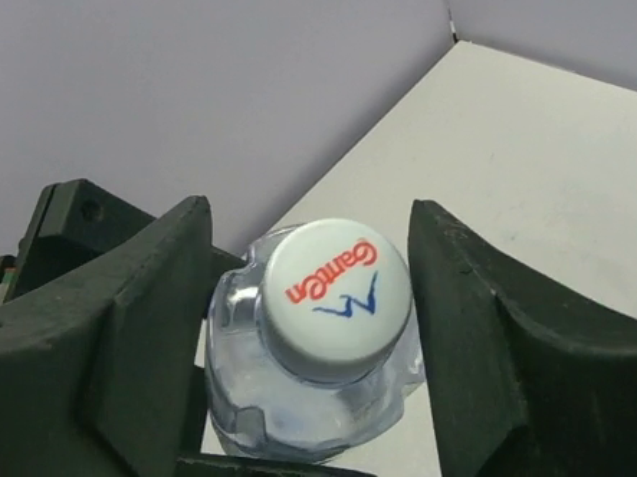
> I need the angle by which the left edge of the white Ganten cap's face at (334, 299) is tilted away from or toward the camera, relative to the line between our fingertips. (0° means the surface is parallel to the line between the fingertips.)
Toward by 5°.
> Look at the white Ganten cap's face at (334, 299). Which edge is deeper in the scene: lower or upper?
Upper.
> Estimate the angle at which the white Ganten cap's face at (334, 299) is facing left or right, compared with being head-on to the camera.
Right by 6°.
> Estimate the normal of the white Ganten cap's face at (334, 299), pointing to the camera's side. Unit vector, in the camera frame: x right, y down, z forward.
[0.08, -0.28, -0.96]
